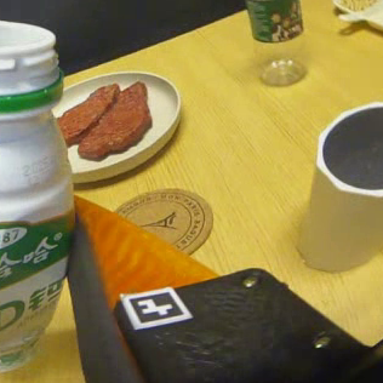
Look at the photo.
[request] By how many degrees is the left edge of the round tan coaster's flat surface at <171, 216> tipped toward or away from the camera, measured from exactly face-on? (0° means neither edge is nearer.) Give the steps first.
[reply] Normal (right, down, forward): (-0.09, -0.68, -0.73)
Result: Away by 8°
